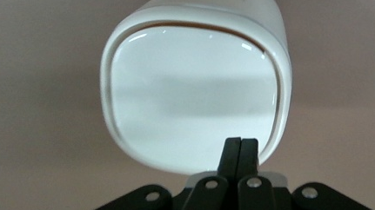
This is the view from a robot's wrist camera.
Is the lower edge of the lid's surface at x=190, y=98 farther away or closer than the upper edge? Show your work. Normal (right, down, forward): x=-0.22, y=0.56, z=-0.80
Result: farther away
